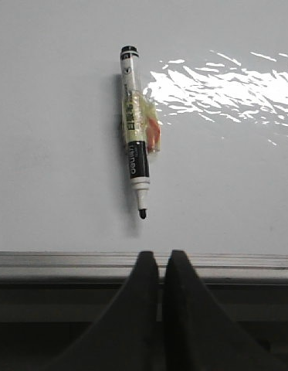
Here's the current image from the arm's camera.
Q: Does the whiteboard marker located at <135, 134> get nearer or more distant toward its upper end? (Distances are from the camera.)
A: more distant
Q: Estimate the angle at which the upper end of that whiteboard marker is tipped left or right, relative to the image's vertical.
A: 6° left
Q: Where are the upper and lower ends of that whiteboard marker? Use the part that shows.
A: <126, 46> and <143, 218>
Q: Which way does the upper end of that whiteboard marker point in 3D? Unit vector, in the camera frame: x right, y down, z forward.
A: (-0.10, -0.97, 0.21)
